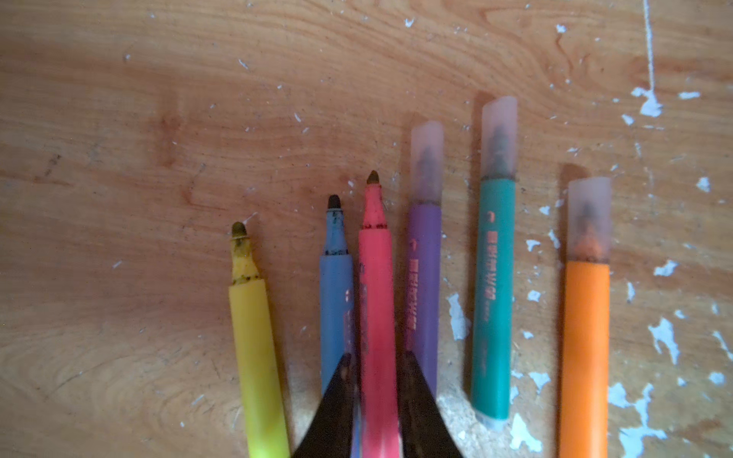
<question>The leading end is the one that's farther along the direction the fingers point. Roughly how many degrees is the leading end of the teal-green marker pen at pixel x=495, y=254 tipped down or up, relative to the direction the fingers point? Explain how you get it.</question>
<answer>Ends: upper x=501, y=97; lower x=488, y=428
Axis, lower to upper (right, down, forward): (0.09, -0.99, 0.07)
Fingers: (0.01, -0.47, 0.88)
Result: 58 degrees up.</answer>
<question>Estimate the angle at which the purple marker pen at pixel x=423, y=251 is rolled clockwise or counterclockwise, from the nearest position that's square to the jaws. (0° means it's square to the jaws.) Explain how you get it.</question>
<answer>Ends: upper x=427, y=121; lower x=420, y=394
Axis, lower to upper (right, down, forward): (0.06, -0.99, 0.09)
Fingers: (0.01, -0.47, 0.88)
Result: 4 degrees clockwise.</answer>
